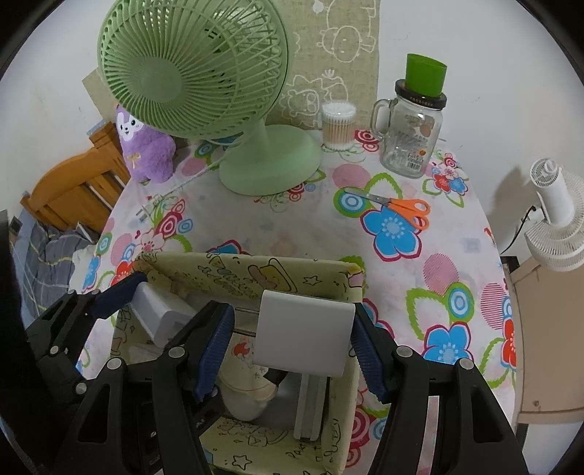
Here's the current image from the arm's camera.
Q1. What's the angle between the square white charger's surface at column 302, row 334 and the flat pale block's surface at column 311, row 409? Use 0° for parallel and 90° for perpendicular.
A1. 15 degrees

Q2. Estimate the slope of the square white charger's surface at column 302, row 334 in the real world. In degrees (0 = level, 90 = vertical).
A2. 15 degrees

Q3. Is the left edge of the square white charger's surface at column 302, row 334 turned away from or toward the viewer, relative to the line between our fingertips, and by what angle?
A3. away by 4 degrees

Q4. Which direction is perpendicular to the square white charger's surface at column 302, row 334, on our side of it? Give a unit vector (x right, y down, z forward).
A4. [-0.07, -0.29, -0.95]

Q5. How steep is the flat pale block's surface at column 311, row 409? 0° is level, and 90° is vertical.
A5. 1 degree

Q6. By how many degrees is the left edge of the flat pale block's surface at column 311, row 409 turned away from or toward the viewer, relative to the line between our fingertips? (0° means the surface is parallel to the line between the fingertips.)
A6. away by 9 degrees

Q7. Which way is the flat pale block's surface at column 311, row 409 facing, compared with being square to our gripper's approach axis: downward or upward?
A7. up

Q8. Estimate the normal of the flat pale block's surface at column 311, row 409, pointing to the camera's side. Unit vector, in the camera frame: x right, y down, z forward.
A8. [-0.15, -0.52, -0.84]

